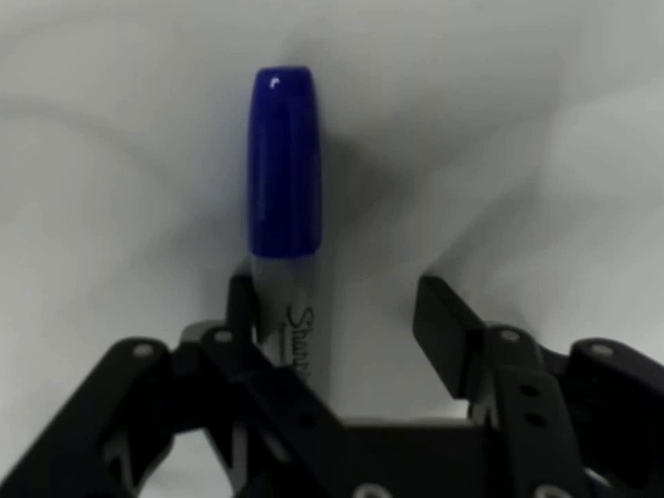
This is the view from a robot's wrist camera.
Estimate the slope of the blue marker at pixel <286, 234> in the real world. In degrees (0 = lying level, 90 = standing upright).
1 degree
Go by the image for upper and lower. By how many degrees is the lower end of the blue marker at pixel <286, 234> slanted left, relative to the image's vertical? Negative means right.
-2
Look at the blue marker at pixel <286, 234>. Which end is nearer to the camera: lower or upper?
the upper end
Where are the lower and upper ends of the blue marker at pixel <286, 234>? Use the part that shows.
<292, 397> and <281, 66>
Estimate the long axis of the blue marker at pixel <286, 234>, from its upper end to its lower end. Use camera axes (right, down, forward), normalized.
(0.00, 0.92, 0.40)
